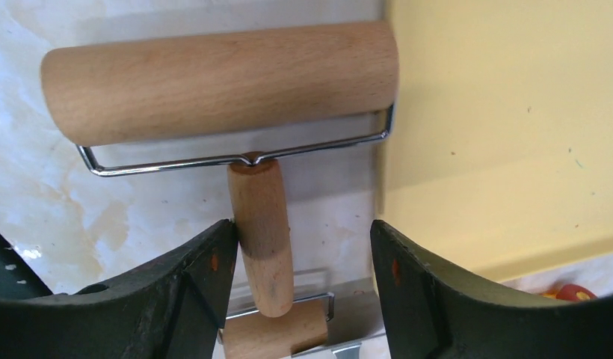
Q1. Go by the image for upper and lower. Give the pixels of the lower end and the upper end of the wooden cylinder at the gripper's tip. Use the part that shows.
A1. (276,316) and (251,161)

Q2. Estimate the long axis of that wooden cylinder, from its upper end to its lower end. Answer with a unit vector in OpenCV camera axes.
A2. (0.07, 0.89, 0.45)

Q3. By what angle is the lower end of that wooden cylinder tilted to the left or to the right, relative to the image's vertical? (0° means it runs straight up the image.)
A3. Right by 9 degrees.

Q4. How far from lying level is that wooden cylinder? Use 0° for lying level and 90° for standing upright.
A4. 7 degrees.

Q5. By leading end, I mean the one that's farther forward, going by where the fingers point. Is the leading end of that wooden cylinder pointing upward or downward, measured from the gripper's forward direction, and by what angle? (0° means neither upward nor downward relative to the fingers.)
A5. Up by 68 degrees.

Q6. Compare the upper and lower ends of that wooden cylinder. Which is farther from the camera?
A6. Lower.

